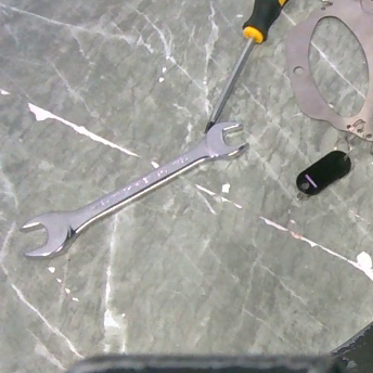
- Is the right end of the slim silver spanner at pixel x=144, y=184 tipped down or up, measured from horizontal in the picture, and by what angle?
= Up by 28°
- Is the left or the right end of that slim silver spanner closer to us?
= Right
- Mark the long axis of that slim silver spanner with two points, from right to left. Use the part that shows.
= x=244, y=130 and x=20, y=250
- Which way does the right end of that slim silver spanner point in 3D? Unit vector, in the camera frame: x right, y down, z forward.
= x=0.84, y=-0.54, z=-0.08
